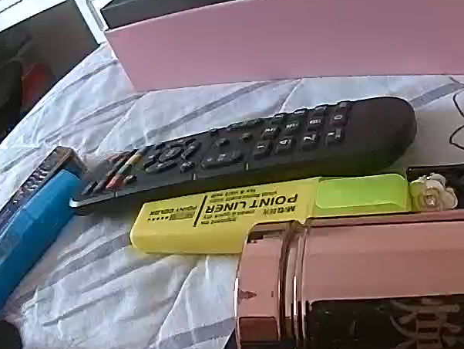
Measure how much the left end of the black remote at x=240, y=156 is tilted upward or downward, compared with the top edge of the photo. Down by 11 degrees.
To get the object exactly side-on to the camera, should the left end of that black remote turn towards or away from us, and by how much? Turn it towards us by 28 degrees.
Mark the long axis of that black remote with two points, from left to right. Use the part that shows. x=68, y=193 and x=416, y=126
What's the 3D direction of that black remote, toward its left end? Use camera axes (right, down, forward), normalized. [-0.89, 0.15, 0.43]
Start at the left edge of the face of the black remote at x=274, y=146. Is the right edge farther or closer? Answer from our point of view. Closer.
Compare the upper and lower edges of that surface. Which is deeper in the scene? Upper.
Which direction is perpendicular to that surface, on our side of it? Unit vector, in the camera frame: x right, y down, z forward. [-0.41, -0.69, -0.60]
